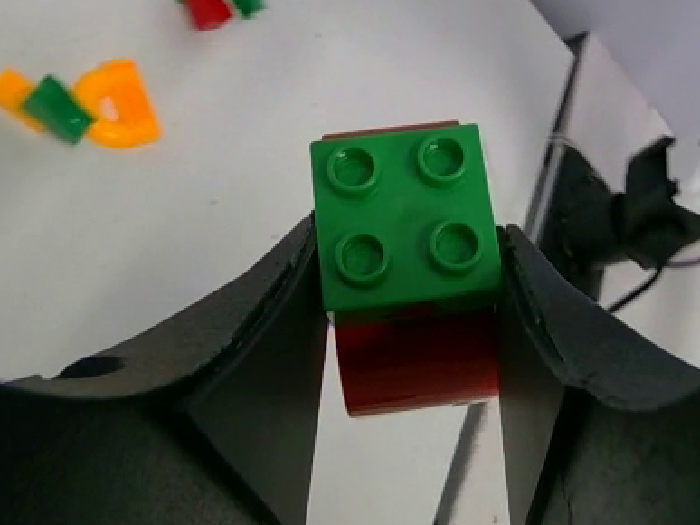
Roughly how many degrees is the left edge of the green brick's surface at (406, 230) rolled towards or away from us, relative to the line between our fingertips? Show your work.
Normal (right, down, forward): [-0.07, -0.25, -0.97]
Line between the fingertips: [0.99, 0.02, -0.13]
Result: 3 degrees towards

